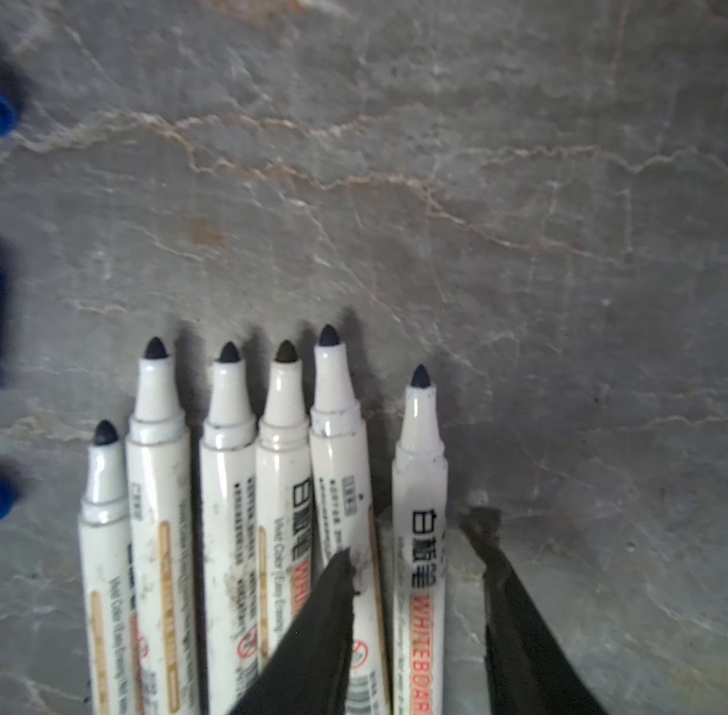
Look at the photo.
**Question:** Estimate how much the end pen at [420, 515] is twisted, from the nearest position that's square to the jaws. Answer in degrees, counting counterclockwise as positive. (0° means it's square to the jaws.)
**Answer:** 0

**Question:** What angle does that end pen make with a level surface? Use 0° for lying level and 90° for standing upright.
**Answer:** 1°

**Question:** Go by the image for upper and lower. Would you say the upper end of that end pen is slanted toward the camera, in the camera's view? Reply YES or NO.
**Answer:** YES

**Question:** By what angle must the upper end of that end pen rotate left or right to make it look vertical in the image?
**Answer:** 0°

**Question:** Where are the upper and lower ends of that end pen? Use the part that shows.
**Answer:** [420, 364] and [421, 714]

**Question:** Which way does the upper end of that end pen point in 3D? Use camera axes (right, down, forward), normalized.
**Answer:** [-0.04, -0.97, -0.25]

